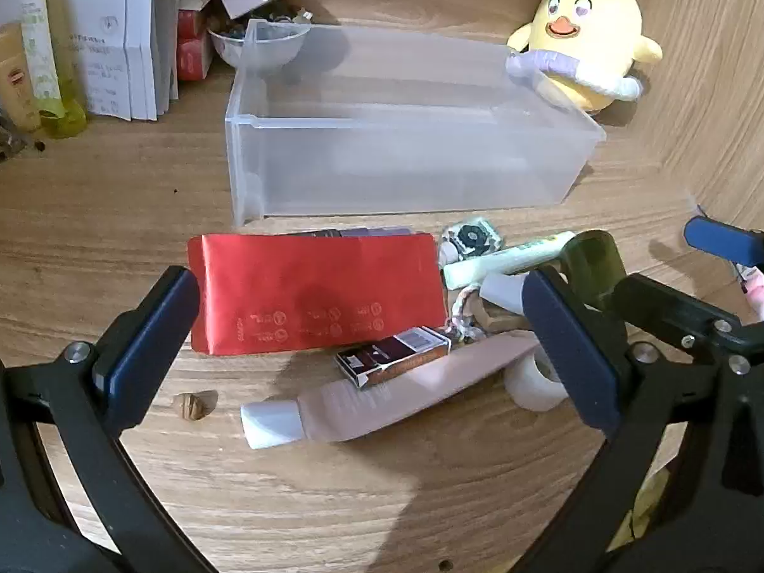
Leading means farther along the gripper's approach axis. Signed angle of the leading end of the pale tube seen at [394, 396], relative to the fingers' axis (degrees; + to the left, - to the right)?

-70

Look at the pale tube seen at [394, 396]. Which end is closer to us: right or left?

left

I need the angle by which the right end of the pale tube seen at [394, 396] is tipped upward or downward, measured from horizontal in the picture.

19 deg up

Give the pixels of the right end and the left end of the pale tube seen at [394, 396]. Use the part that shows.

[535, 335] and [245, 435]

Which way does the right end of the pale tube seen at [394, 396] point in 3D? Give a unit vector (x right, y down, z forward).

[0.92, -0.25, 0.31]

